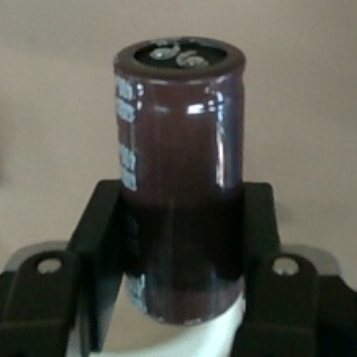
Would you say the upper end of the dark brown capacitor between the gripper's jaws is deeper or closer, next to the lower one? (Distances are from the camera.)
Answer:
Closer
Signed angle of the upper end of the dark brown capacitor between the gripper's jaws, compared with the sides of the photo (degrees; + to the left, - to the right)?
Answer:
4
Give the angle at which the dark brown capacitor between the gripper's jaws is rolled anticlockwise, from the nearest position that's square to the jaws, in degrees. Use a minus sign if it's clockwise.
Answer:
2
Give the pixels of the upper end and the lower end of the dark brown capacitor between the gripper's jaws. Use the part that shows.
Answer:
(x=176, y=37) and (x=194, y=324)
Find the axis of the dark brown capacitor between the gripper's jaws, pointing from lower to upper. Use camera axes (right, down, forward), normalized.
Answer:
[-0.07, -0.91, -0.42]
